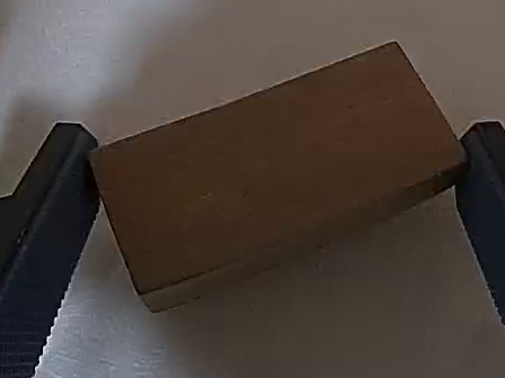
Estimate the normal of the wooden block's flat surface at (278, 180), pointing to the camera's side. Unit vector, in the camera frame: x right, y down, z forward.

x=-0.06, y=-0.37, z=-0.93

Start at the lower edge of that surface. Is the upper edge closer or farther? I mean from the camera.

Farther.

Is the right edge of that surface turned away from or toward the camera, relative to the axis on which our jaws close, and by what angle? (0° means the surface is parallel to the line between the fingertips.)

1° toward the camera.

